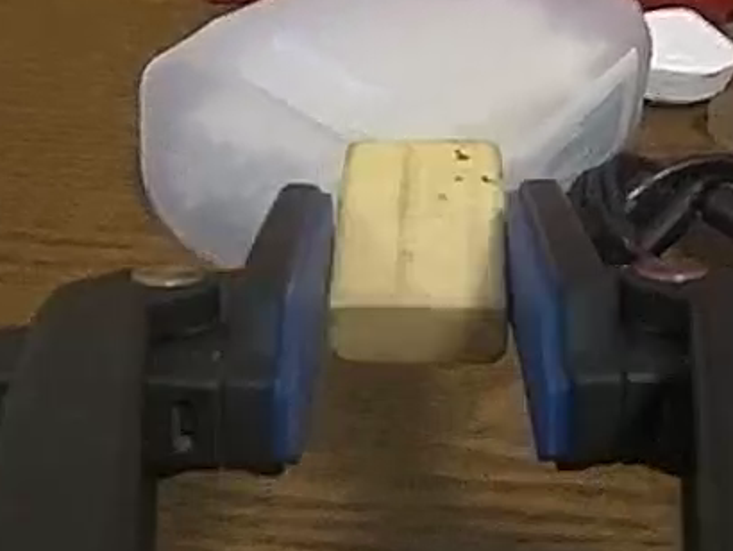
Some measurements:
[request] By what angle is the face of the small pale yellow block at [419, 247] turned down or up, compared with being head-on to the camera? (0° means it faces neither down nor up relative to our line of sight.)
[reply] up by 45°
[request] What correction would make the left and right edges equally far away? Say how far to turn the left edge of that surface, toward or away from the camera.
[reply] turn it toward the camera by 2°
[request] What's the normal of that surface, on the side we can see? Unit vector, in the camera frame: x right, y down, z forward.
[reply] [-0.06, -0.69, -0.72]
